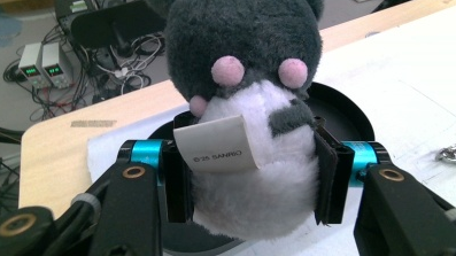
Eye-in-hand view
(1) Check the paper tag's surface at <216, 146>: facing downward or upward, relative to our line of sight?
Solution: Down
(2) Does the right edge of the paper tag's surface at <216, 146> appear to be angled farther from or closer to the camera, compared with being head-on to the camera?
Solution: Closer
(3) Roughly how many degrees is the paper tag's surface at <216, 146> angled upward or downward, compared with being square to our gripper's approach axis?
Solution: Down by 14°
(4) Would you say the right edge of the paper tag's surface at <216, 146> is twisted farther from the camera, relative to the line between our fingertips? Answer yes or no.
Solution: No
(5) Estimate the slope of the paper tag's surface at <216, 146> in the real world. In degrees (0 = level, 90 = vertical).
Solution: 72°
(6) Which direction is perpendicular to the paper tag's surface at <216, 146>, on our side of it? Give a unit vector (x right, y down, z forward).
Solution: x=-0.18, y=0.55, z=-0.81
